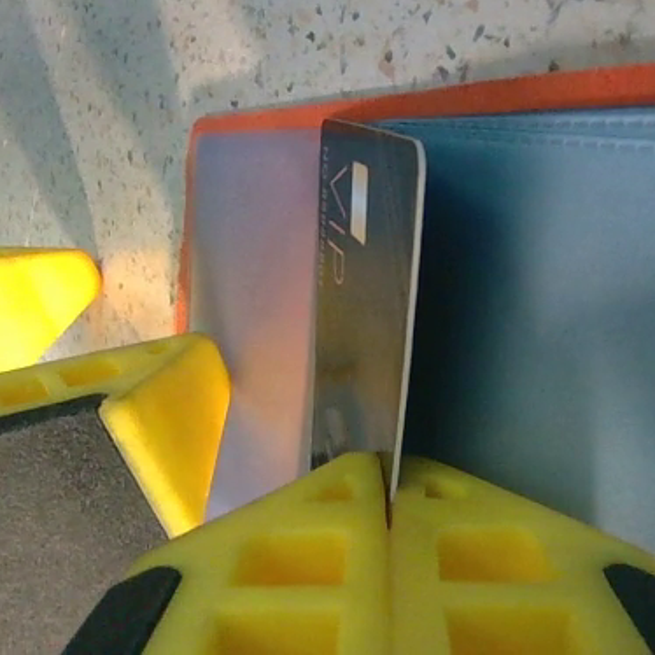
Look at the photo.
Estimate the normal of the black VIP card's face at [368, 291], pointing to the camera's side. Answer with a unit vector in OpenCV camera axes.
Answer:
x=-0.97, y=0.02, z=-0.25
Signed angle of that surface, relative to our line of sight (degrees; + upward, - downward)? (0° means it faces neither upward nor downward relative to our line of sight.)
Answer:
-1
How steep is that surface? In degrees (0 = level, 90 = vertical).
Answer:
22 degrees.
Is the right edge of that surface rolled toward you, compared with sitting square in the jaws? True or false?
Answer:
True.
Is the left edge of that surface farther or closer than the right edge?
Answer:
Farther.
